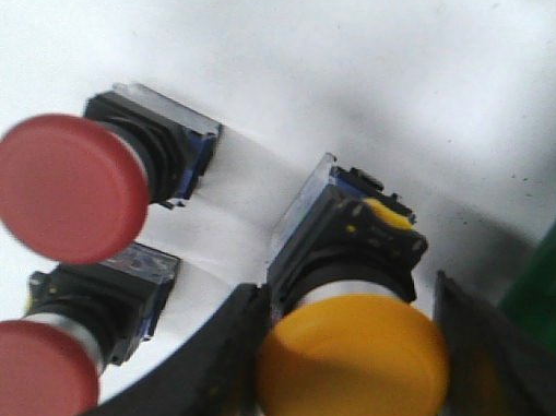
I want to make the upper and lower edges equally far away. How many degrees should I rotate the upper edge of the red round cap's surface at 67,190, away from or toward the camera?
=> Turn it away from the camera by 20 degrees.
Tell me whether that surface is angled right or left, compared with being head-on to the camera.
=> Left.
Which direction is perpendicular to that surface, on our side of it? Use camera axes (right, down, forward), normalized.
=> x=-0.17, y=0.33, z=-0.93
